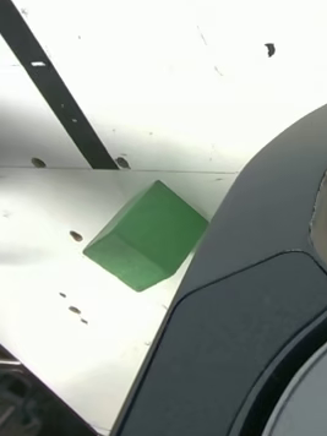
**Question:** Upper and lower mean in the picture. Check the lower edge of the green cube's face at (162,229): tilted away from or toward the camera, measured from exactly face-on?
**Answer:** toward

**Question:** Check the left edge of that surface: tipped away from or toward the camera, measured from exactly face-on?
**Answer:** toward

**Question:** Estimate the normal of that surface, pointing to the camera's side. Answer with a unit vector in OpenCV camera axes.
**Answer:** x=0.42, y=-0.28, z=-0.86

